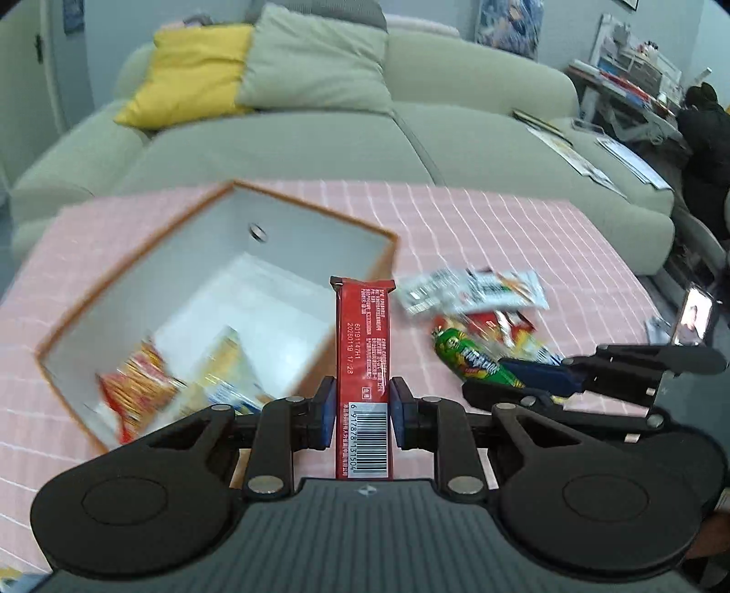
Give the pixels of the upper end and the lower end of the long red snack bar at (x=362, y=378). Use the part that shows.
(x=362, y=276) and (x=363, y=479)
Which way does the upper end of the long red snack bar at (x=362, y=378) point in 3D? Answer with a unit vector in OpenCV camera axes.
(0.00, -0.89, 0.46)
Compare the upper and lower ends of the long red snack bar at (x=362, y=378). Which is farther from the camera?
Upper.
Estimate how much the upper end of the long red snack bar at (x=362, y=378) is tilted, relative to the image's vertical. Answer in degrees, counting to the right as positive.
0
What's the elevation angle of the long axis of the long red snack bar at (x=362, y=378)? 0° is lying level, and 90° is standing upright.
14°.
